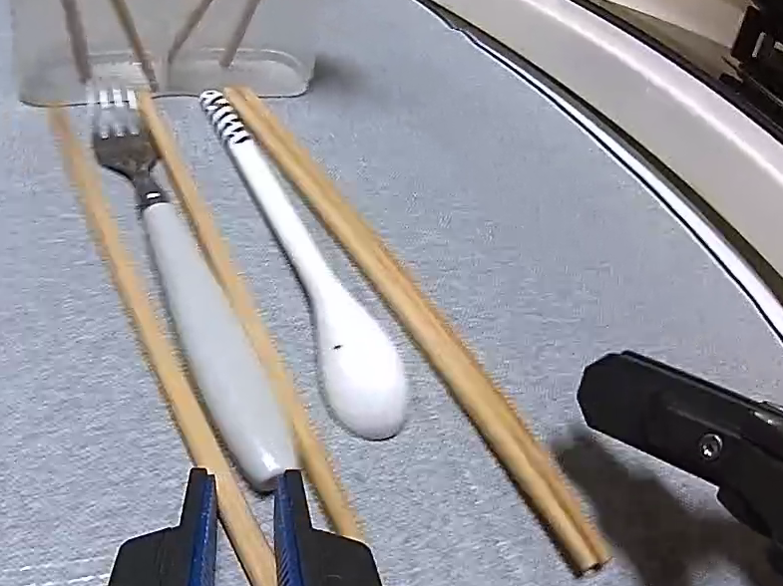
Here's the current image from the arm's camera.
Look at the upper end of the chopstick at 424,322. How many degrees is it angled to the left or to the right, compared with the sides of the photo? Left by 37 deg
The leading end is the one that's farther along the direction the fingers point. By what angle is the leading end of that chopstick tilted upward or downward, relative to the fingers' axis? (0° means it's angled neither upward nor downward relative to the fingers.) Up by 34 deg
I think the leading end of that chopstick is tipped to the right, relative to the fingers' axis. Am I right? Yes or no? No
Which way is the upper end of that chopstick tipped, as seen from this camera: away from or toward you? Away
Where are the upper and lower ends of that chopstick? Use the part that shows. 230,88 and 596,570
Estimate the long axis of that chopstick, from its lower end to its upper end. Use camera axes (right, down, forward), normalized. x=-0.51, y=-0.67, z=0.54
